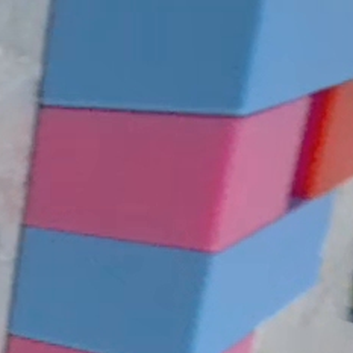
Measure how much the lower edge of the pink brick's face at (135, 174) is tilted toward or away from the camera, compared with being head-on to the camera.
away from the camera by 3 degrees
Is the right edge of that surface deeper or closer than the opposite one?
closer
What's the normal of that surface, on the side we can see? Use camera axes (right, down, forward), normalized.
(-0.12, 0.06, -0.99)
